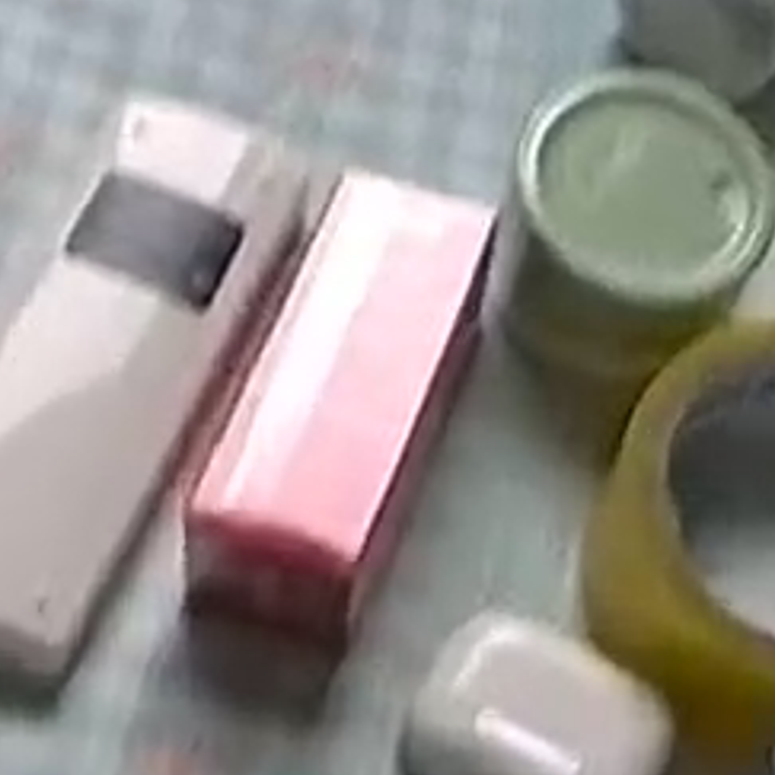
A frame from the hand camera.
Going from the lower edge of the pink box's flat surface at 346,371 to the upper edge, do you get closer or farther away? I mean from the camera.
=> Farther away
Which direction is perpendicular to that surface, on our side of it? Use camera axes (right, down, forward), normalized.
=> [0.15, -0.53, -0.83]
